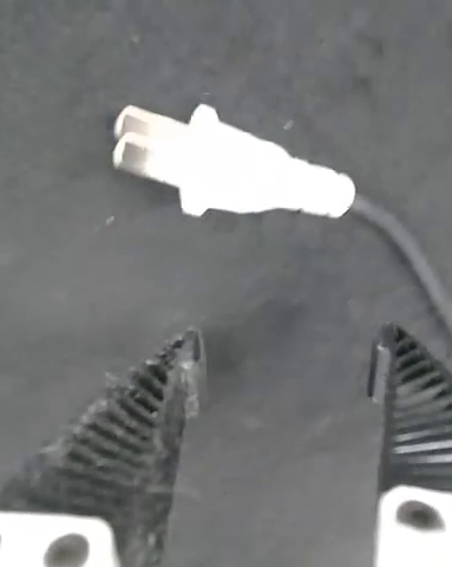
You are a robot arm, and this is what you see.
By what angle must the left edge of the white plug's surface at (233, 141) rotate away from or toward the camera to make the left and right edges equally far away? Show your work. Normal (right, down, forward): x=0.15, y=0.48, z=-0.87
Result: Turn it away from the camera by 9°.
